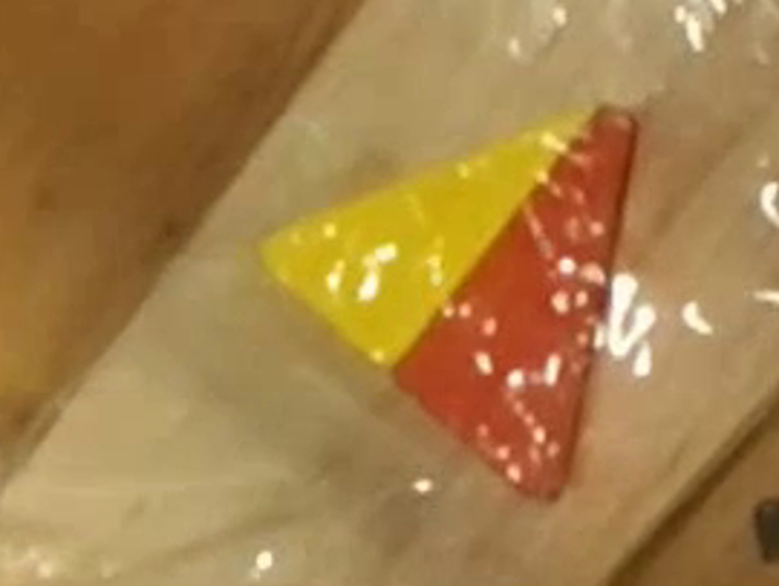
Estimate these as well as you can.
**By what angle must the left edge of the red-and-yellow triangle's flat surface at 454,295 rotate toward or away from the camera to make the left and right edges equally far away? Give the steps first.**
Normal (right, down, forward): [-0.23, -0.06, -0.97]
Result: turn it toward the camera by 12°

